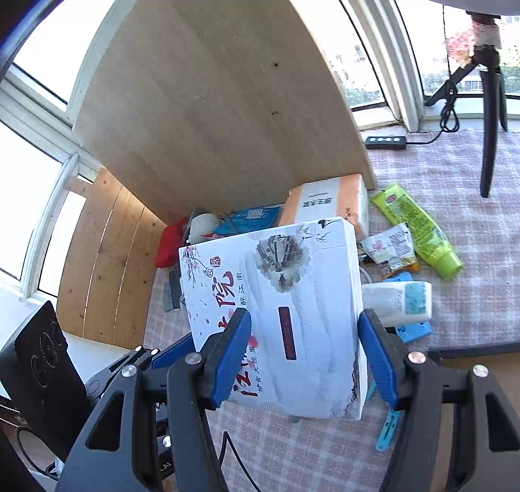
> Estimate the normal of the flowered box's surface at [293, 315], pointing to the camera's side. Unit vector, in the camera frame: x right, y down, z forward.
x=-0.48, y=-0.07, z=-0.87
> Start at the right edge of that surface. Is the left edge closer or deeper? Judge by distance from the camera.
Deeper
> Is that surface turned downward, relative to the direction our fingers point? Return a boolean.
False
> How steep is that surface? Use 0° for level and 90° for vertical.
20°
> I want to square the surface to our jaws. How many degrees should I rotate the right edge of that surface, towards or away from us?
Turn it away from us by 18°
